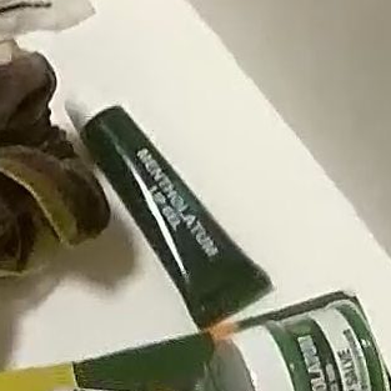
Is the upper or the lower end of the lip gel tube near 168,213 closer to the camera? Lower
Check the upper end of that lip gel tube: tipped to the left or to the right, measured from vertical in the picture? Left
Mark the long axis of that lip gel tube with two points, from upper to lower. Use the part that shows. 94,113 and 242,313
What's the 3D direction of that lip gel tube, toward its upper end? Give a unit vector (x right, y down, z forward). x=-0.58, y=-0.78, z=0.23
